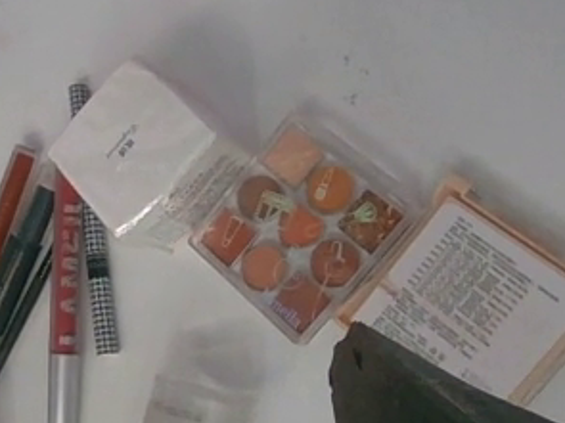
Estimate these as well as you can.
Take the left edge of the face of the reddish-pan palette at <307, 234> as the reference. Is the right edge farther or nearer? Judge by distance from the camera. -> Nearer
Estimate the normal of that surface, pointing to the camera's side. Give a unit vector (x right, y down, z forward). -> (-0.35, -0.20, -0.92)
